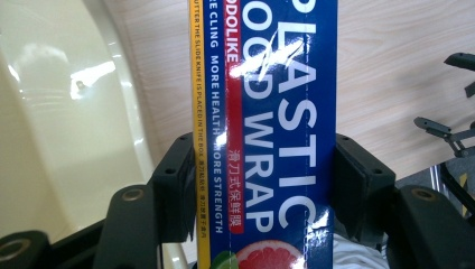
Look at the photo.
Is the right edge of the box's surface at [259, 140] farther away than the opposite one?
Yep

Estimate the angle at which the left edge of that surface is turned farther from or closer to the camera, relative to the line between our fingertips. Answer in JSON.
{"direction": "closer", "degrees": 5}

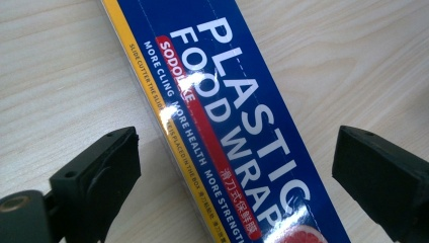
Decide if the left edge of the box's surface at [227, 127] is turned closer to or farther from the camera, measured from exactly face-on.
Closer

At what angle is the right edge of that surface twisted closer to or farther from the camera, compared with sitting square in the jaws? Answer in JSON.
{"direction": "farther", "degrees": 13}

